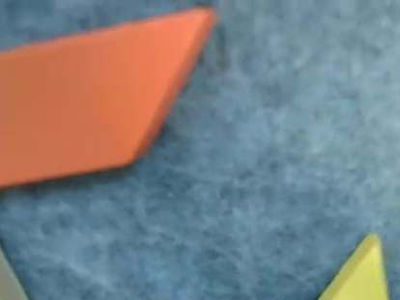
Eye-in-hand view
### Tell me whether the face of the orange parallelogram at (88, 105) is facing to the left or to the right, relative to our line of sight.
to the left

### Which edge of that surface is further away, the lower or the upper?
the lower edge

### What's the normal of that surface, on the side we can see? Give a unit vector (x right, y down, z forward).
(-0.26, 0.22, -0.94)

